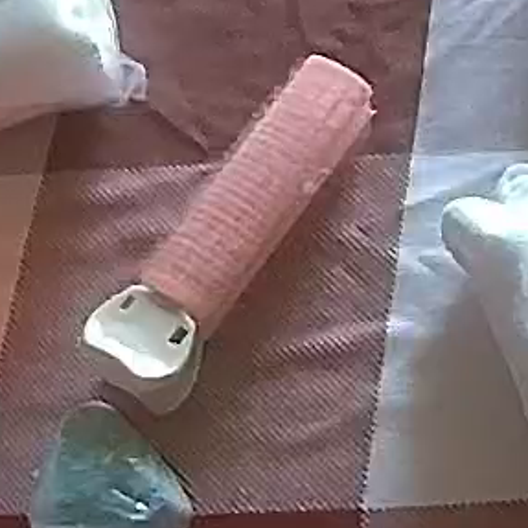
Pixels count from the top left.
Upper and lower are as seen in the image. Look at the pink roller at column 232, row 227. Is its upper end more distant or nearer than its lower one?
more distant
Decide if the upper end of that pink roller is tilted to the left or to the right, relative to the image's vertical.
to the right
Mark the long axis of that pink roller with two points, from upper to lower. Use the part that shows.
column 347, row 68 and column 118, row 387
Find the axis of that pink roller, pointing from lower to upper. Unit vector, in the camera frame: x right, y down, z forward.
x=0.55, y=-0.79, z=0.27
